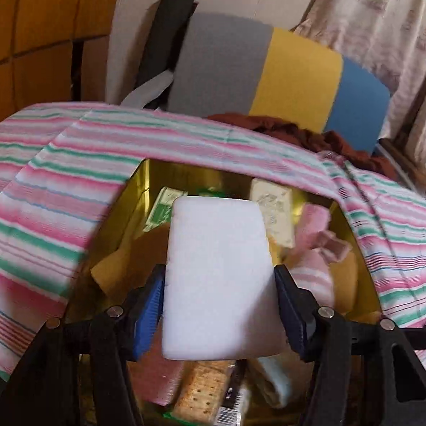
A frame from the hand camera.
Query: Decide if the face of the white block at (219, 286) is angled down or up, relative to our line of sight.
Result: Up.
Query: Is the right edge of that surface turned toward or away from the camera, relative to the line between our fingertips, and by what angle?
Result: Away from the camera by 7°.
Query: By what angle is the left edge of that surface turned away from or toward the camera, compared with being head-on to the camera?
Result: Toward the camera by 8°.
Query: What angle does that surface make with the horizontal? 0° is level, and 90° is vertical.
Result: 7°.
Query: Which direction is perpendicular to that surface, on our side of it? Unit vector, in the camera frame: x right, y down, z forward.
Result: [0.11, -0.63, -0.77]
